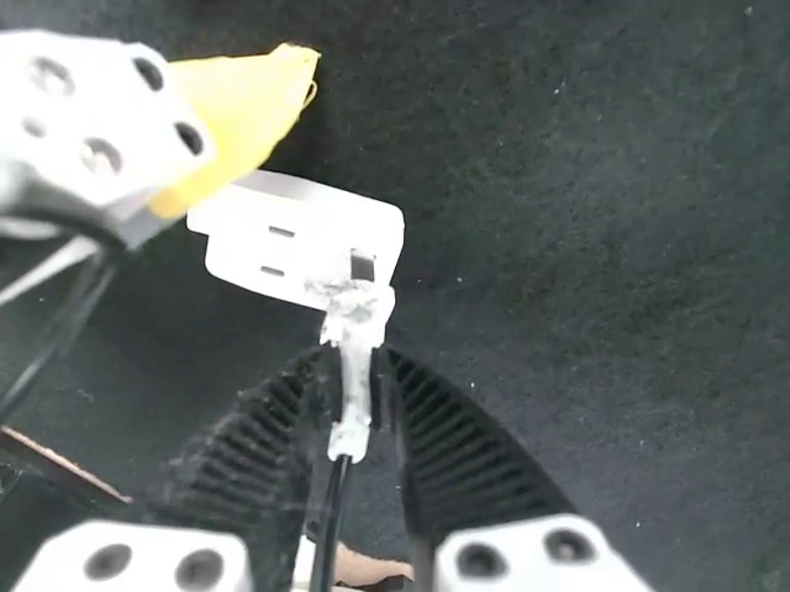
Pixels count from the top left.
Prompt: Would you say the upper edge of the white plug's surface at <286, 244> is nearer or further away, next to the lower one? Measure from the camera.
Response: Nearer

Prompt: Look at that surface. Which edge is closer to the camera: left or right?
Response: The right edge

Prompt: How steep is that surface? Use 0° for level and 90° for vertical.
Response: 7°

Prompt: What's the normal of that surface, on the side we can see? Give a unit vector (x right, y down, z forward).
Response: x=-0.17, y=0.48, z=-0.86

